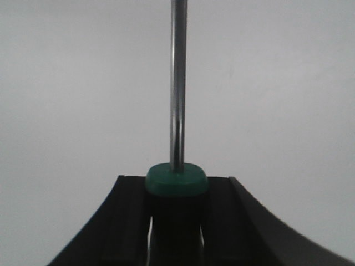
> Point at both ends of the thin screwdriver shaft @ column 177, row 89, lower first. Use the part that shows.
column 176, row 172 and column 178, row 0
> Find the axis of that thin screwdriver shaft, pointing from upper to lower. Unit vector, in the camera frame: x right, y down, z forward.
x=-0.01, y=0.99, z=0.17
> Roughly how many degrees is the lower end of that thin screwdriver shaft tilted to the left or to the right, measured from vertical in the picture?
1 degree to the left
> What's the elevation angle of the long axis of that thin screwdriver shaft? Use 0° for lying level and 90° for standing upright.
24 degrees
